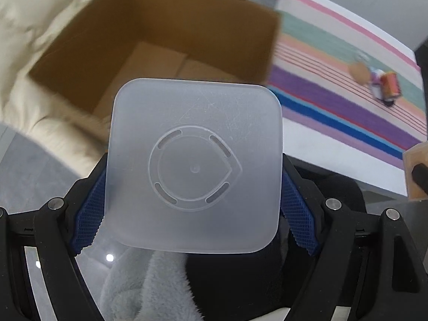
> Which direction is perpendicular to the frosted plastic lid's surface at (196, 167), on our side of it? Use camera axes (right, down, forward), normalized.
[0.08, 0.01, -1.00]
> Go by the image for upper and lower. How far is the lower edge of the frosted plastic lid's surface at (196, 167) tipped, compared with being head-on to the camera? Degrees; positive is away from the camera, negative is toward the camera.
3
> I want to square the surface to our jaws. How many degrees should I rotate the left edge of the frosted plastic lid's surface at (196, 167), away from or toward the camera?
Turn it toward the camera by 2 degrees.
